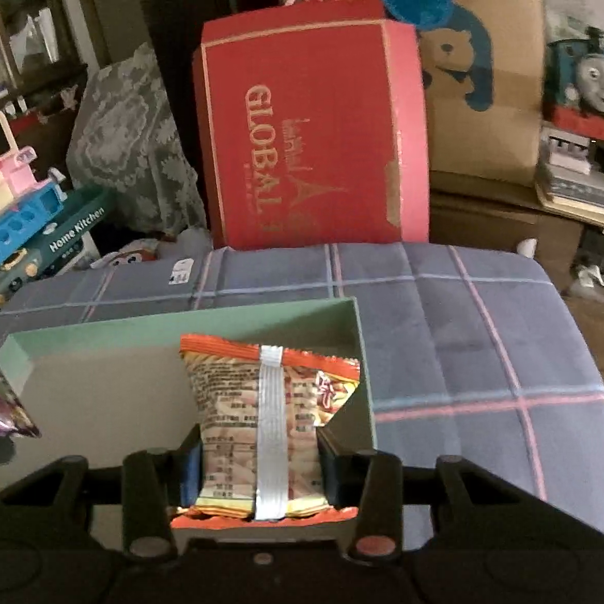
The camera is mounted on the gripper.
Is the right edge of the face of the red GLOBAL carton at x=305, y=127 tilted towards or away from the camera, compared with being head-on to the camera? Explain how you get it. Normal (right, down, forward): x=-0.21, y=0.38, z=-0.90
Result: towards
